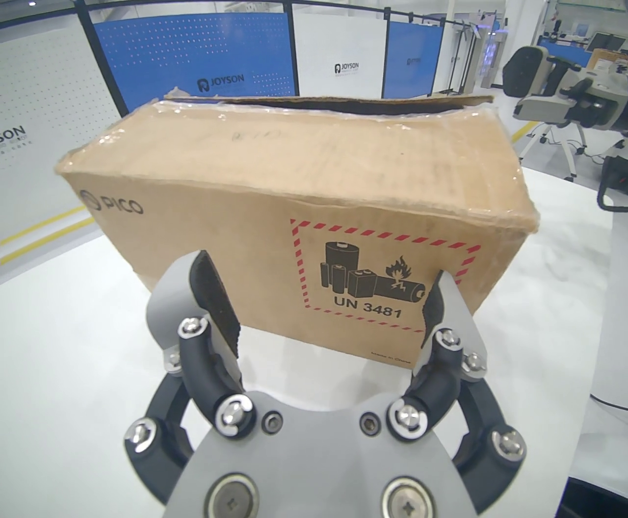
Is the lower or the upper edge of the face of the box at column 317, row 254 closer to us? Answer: Upper.
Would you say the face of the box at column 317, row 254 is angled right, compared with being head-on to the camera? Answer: No.
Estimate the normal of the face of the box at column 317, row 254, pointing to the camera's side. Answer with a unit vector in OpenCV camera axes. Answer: x=-0.26, y=0.69, z=-0.68
